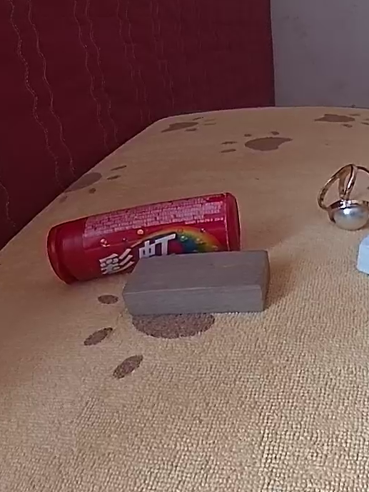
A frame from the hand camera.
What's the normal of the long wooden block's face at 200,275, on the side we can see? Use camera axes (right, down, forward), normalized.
(-0.24, -0.79, -0.57)
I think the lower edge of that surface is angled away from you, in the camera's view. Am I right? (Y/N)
N
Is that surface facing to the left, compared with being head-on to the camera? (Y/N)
Y
